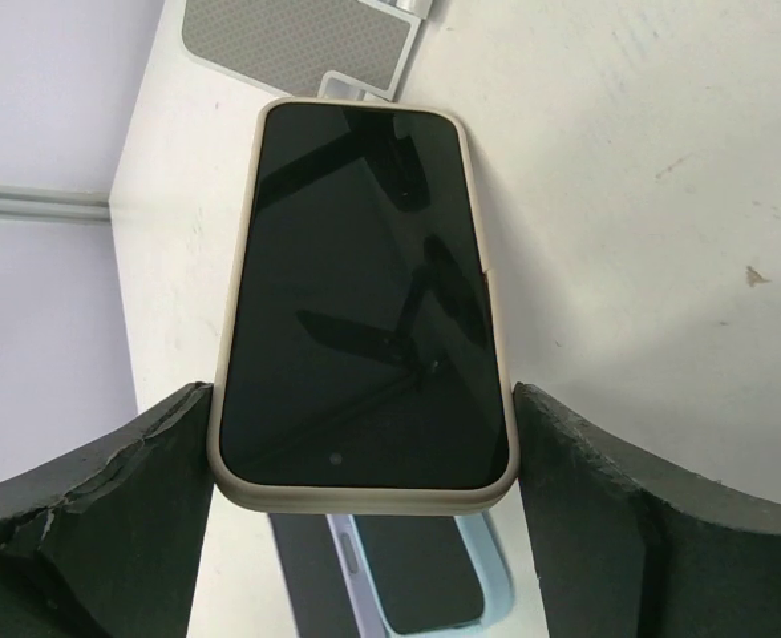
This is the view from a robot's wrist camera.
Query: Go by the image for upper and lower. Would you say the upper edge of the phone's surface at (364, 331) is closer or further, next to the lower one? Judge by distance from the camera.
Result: Further
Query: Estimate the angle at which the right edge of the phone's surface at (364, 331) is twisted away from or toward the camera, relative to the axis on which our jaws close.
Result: Away from the camera by 4°
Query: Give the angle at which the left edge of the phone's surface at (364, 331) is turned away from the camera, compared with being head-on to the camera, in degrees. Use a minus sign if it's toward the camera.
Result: -4
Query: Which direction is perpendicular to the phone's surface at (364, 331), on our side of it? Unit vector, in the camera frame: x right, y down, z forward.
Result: (0.10, -0.55, -0.83)
